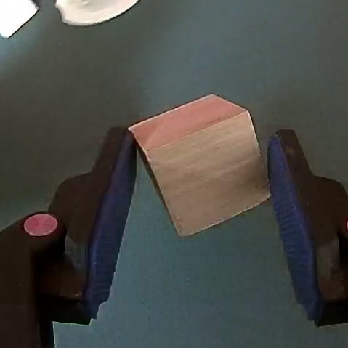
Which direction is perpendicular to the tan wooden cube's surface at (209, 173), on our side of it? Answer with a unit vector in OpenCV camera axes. x=0.25, y=0.41, z=-0.88
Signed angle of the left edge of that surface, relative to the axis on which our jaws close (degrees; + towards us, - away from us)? 17
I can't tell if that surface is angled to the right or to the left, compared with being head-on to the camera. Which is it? right
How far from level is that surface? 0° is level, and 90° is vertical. 61 deg
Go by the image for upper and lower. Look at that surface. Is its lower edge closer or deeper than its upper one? deeper
